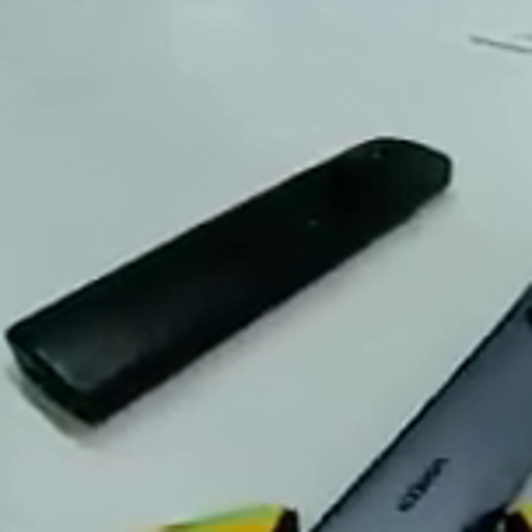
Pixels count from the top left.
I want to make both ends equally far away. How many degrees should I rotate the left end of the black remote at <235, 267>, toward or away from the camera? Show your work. Ends: left <34, 391>; right <438, 143>
Axis, right to left (right, down, forward): (-0.68, 0.43, -0.59)
Result: turn it 38 degrees away from the camera
